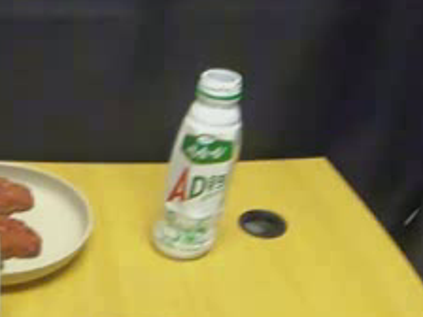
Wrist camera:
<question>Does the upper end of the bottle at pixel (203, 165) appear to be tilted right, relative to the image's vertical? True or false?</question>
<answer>true</answer>
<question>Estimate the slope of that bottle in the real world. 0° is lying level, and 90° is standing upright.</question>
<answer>87°</answer>
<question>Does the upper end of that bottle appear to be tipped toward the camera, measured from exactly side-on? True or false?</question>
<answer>true</answer>
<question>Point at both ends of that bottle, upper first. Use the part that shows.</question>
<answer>(220, 69) and (178, 260)</answer>
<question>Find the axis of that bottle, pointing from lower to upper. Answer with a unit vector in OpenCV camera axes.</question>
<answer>(0.16, -0.91, -0.39)</answer>
